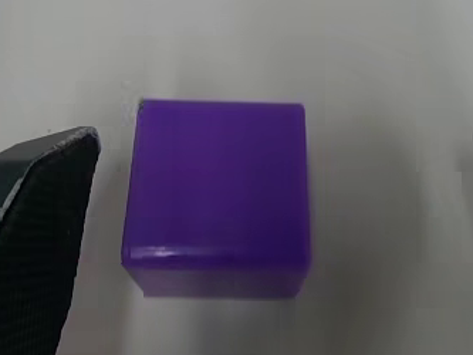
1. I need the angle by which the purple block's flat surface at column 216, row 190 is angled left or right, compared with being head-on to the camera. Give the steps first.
Normal (right, down, forward): x=0.05, y=-0.35, z=-0.93
Result: 1 degree right.
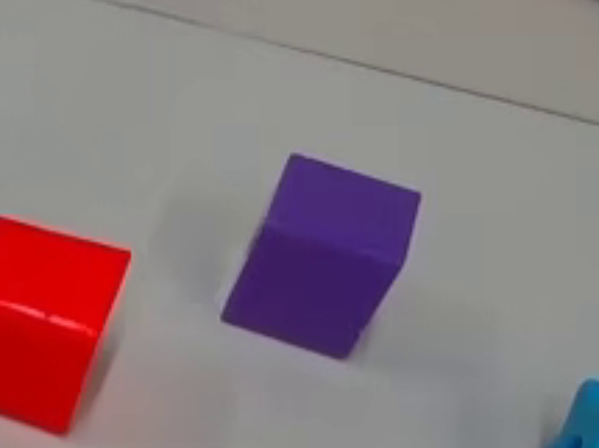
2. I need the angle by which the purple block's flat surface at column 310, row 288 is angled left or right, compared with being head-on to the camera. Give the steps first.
Normal (right, down, forward): x=-0.12, y=0.52, z=-0.85
Result: 8 degrees left.
